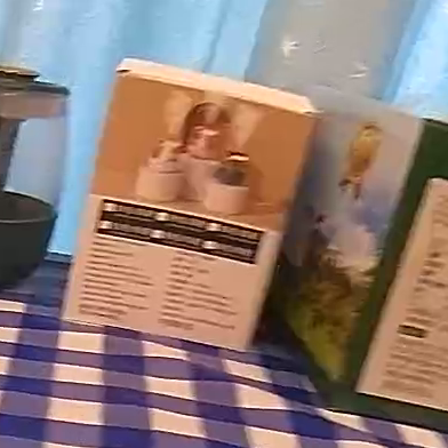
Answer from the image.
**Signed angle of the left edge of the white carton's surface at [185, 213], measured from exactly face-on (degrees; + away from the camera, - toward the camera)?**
0

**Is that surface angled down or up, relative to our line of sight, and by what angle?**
Down by 9°.

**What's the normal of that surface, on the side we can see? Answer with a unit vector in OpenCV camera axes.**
x=0.05, y=0.17, z=-0.98

